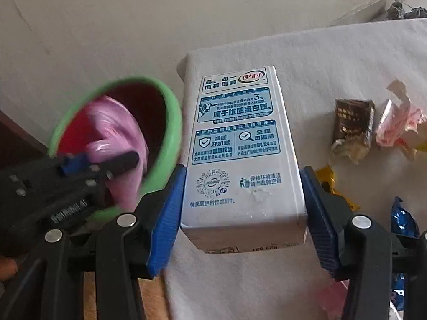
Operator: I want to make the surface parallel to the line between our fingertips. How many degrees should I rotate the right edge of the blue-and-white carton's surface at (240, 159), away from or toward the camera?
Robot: Turn it away from the camera by 10 degrees.
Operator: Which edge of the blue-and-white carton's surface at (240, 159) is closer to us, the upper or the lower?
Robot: The lower edge.
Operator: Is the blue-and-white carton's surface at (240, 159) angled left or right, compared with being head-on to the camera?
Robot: Left.
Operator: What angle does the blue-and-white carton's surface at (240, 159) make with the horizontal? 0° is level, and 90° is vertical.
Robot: 13 degrees.
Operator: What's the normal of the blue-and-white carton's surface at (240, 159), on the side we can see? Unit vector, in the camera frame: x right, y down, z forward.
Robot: x=-0.24, y=-0.59, z=-0.77
